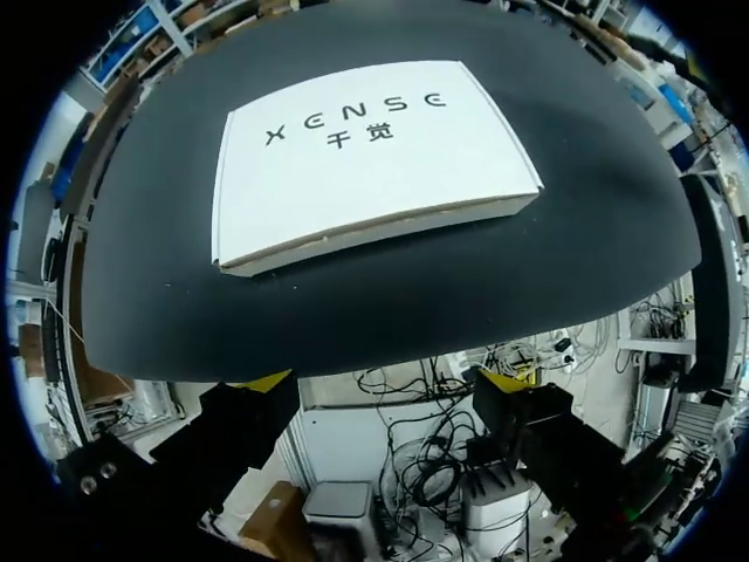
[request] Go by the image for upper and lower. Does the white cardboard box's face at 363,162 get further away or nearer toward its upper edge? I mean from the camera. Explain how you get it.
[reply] Normal (right, down, forward): (-0.05, -0.16, -0.99)
Result: further away
